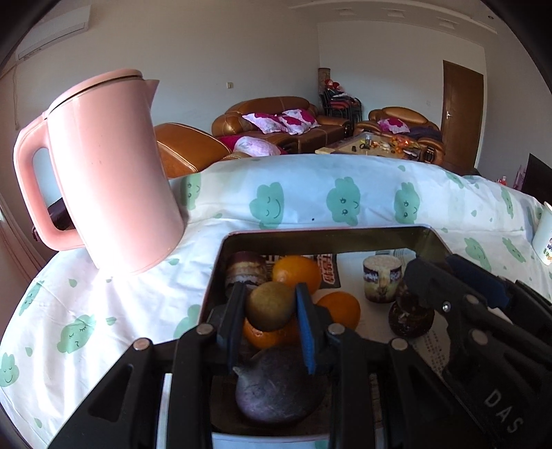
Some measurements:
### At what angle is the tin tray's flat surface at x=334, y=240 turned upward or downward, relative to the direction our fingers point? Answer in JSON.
{"direction": "down", "degrees": 29}

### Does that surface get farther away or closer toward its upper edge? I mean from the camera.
closer

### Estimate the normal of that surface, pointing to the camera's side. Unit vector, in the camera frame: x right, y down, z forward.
x=0.00, y=0.65, z=-0.76

